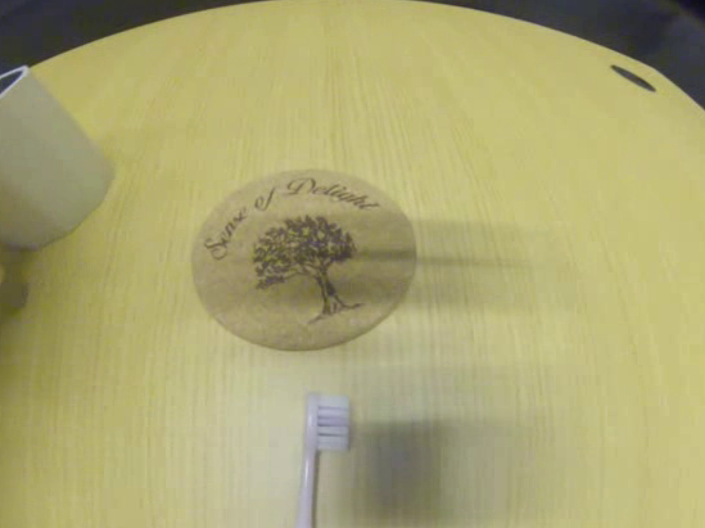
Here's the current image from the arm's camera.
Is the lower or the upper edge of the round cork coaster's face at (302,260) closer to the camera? the lower edge
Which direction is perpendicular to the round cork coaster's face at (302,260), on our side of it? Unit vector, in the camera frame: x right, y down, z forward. (0.00, -0.47, -0.88)
